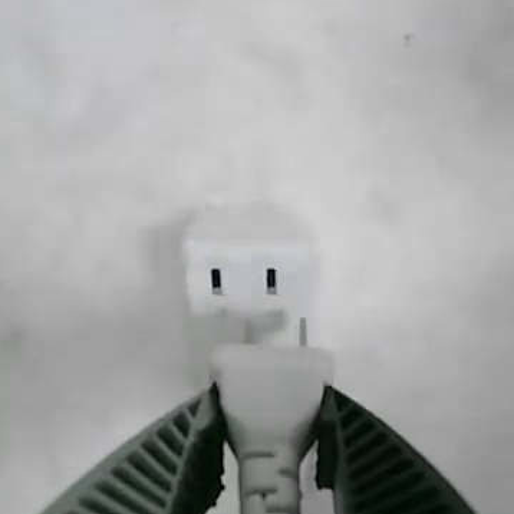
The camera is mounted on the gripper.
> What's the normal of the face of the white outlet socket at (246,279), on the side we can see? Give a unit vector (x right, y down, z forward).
(-0.03, 0.41, -0.91)
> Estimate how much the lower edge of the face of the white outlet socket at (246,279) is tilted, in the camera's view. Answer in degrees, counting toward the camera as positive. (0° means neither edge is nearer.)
-26
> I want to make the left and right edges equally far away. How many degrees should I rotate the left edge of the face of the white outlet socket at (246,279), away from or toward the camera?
Turn it 3° toward the camera
